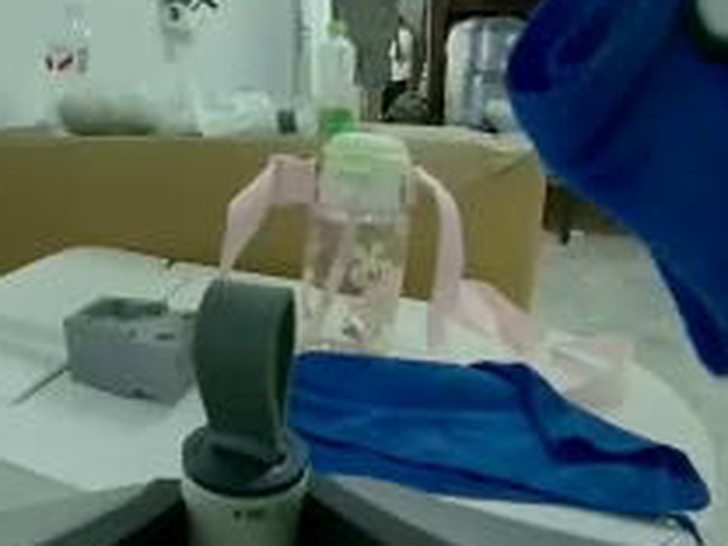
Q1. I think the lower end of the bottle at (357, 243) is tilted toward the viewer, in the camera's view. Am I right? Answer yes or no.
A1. no

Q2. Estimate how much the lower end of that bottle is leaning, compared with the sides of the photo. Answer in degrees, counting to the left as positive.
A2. 9

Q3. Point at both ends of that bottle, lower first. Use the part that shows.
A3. (340, 353) and (373, 133)

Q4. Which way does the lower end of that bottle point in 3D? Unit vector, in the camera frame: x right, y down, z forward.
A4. x=-0.15, y=0.95, z=0.27

